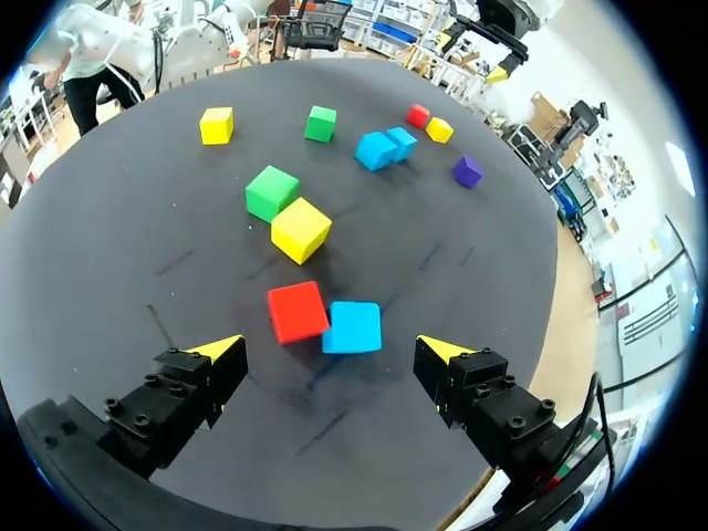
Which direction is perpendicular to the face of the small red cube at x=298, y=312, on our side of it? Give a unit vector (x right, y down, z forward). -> (0.27, -0.35, -0.90)
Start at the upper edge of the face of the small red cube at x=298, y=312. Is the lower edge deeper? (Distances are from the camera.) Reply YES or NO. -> NO
